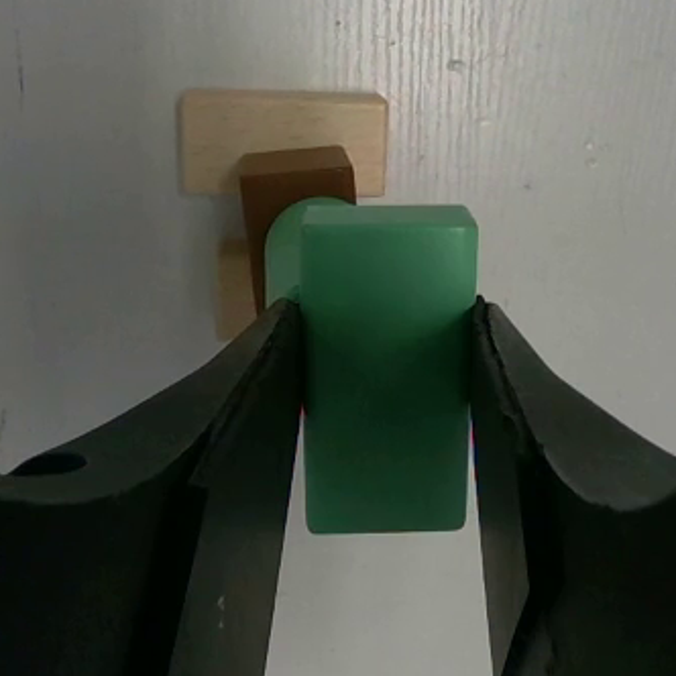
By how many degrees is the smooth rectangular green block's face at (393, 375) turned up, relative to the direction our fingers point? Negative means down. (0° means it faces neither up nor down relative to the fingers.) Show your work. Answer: Normal (right, down, forward): (-0.04, 0.33, -0.94)
Fingers: (0.07, -0.85, 0.52)
Result: 39
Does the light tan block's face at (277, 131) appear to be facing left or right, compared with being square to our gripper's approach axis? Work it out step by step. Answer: Normal (right, down, forward): (0.07, 0.37, -0.93)
Fingers: (0.07, -0.85, 0.52)
Result: right
